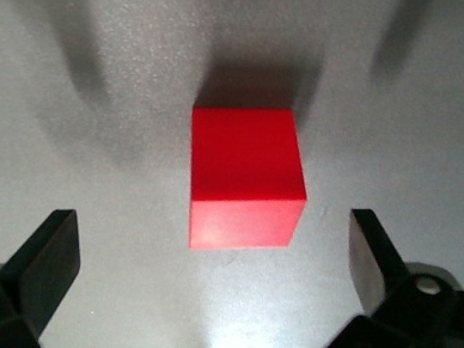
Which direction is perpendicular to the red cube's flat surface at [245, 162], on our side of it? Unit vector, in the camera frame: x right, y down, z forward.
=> [0.10, -0.47, -0.88]
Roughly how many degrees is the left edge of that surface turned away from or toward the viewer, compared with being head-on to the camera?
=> 8° toward
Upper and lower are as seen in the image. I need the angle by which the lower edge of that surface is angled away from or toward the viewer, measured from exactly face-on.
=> 29° toward
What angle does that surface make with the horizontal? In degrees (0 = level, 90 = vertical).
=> 88°
